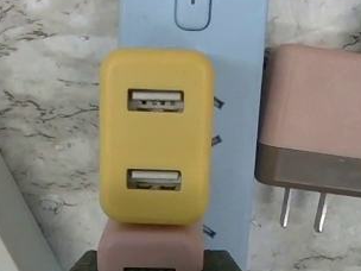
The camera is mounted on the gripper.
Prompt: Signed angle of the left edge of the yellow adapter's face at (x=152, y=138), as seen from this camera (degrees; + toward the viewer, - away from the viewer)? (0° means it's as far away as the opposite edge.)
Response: -4

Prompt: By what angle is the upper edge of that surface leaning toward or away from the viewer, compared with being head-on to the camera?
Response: 8° toward the viewer

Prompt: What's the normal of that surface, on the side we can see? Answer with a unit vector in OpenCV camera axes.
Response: x=-0.02, y=0.13, z=-0.99

